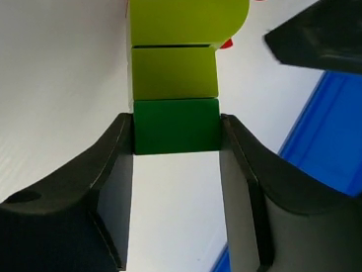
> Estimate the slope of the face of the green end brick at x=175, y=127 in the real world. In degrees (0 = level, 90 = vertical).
29 degrees
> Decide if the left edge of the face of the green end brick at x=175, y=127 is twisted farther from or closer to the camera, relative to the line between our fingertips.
closer to the camera
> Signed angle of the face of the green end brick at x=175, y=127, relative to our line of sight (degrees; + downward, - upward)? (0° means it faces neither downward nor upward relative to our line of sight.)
2
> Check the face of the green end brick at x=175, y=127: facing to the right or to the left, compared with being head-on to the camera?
to the right
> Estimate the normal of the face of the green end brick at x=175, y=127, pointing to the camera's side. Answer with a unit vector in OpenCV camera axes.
(0.19, 0.05, -0.98)
